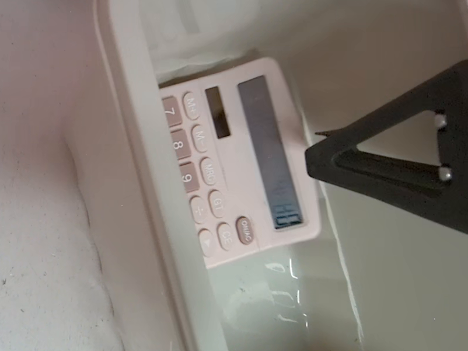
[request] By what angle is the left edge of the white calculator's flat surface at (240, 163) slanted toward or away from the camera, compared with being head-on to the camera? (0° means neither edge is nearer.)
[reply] 37° toward
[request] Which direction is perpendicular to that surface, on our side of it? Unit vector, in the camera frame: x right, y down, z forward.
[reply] x=0.59, y=-0.11, z=-0.80
